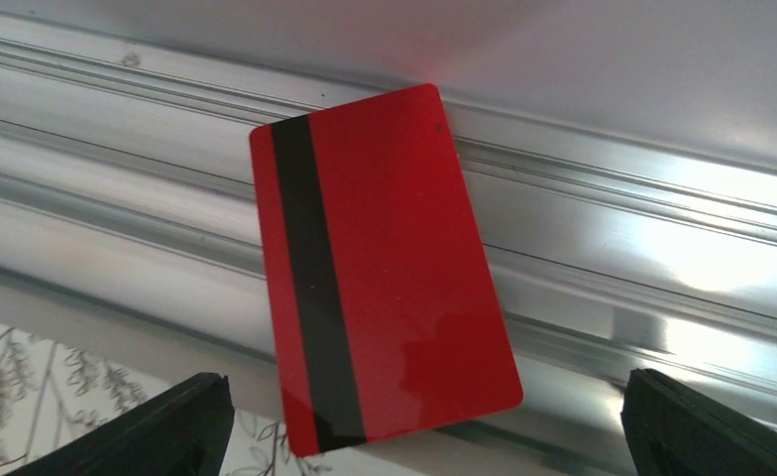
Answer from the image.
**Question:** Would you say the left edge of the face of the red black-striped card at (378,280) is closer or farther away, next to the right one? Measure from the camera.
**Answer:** Farther away

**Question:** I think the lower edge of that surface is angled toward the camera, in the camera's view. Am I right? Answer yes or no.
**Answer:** Yes

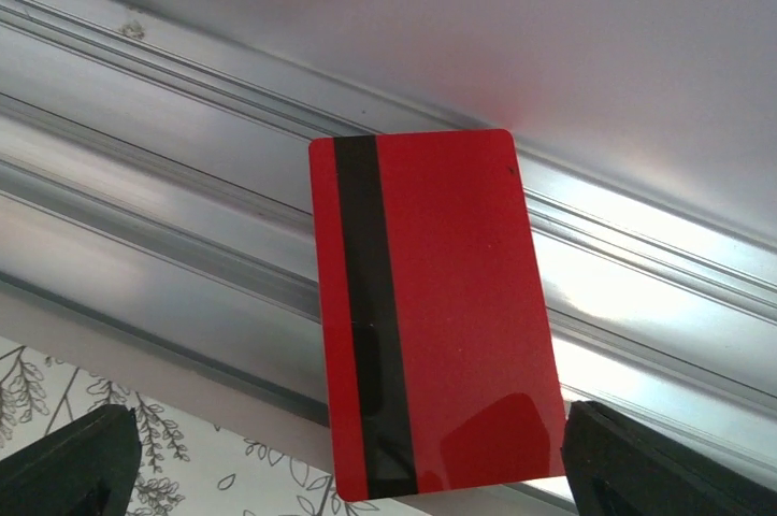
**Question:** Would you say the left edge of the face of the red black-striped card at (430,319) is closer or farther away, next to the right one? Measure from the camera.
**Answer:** Closer

